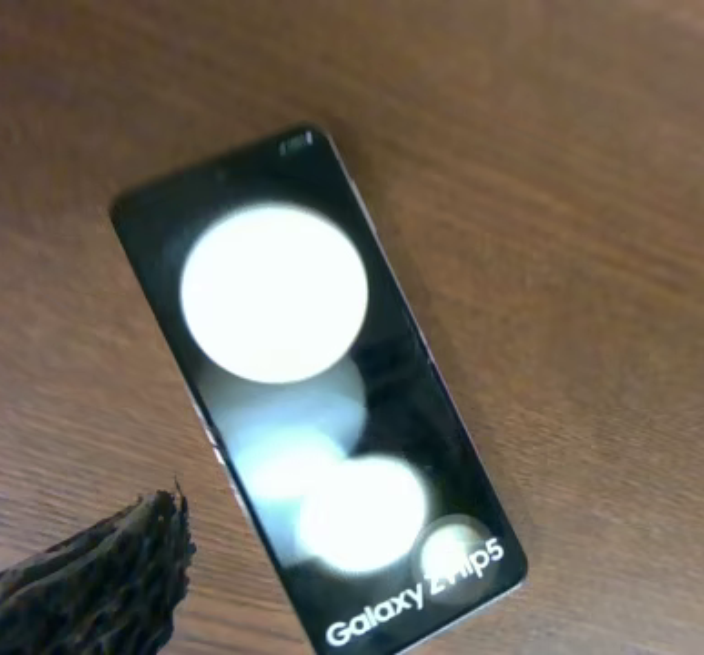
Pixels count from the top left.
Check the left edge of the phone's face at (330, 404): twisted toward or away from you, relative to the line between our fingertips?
Toward me

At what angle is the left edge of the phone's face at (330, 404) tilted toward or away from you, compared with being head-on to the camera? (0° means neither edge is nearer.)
Away from me by 4 deg

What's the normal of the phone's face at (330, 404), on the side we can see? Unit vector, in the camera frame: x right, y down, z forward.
(-0.03, -0.12, -0.99)

